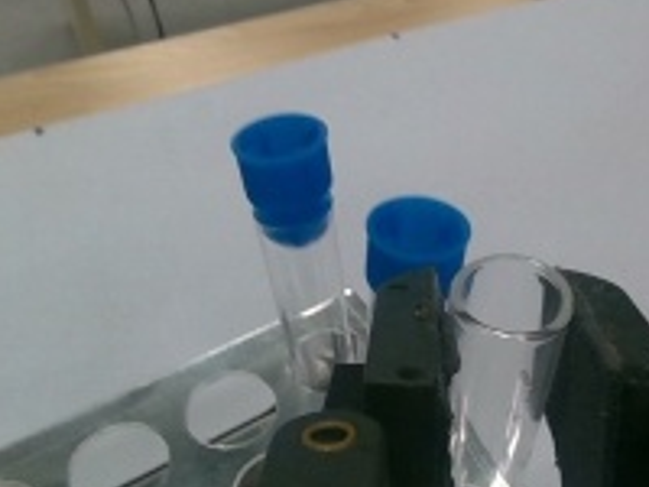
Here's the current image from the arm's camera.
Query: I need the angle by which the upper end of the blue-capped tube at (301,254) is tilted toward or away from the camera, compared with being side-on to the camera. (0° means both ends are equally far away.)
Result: Toward by 44°.
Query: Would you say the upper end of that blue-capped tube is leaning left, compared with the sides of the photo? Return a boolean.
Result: True
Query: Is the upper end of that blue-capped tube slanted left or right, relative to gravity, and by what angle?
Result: Left by 3°.
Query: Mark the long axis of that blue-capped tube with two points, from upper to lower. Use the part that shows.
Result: (273,115) and (327,386)
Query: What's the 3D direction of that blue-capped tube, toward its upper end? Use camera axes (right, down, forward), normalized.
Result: (-0.12, -0.74, -0.66)
